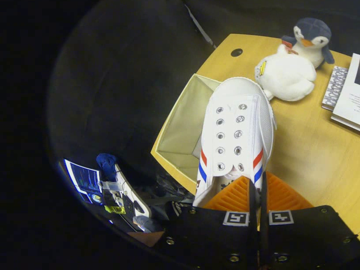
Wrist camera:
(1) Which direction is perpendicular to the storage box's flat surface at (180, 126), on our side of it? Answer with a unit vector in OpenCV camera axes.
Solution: [0.61, 0.37, -0.70]
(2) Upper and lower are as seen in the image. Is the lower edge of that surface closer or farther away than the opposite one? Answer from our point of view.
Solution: farther away
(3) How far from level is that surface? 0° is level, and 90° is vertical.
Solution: 89°
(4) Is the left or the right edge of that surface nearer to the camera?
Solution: left
